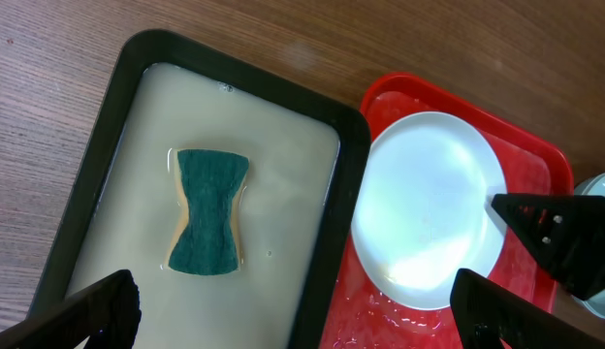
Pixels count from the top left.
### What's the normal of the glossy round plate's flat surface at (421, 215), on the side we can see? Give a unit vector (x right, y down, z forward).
[0.33, -0.01, -0.94]

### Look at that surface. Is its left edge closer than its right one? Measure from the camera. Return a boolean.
True

